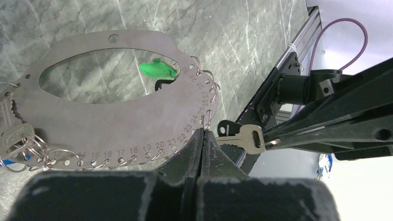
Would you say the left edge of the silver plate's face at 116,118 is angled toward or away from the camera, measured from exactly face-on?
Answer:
away
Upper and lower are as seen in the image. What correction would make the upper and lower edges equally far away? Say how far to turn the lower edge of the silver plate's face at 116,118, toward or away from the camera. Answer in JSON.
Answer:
{"turn": "away", "degrees": 23}
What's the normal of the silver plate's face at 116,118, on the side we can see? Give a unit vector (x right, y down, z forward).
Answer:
(-0.11, -0.39, -0.92)
